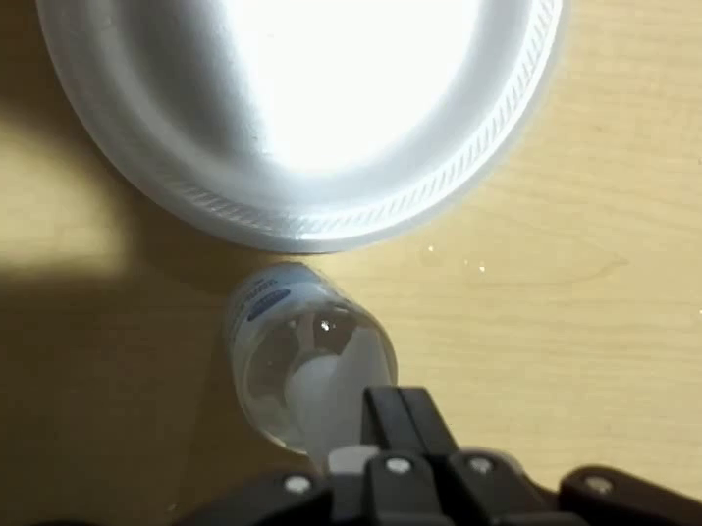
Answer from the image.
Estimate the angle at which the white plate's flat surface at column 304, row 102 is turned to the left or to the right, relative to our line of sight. 10° right.
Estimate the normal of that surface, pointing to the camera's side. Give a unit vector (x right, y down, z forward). (0.24, 0.07, -0.97)
